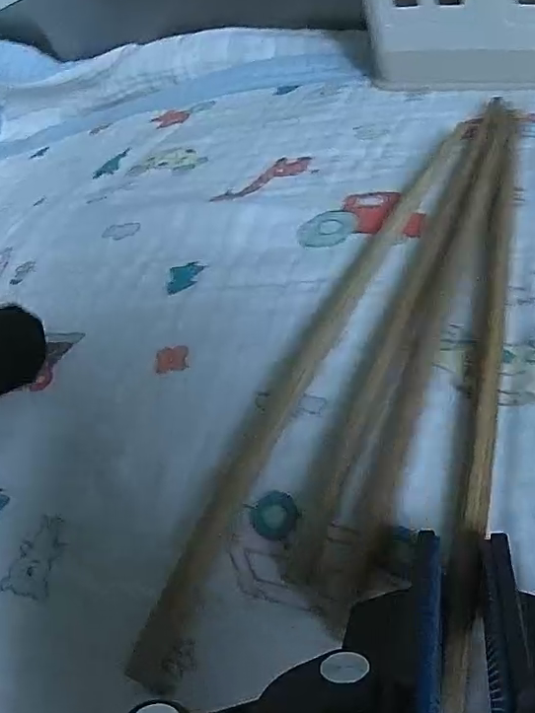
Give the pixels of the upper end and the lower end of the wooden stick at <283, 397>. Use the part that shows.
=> <459, 127> and <133, 680>
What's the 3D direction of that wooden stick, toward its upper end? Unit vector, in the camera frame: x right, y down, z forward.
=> [0.48, -0.73, 0.48]
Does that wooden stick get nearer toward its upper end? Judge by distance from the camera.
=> no
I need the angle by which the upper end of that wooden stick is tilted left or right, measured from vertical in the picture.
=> right by 31 deg
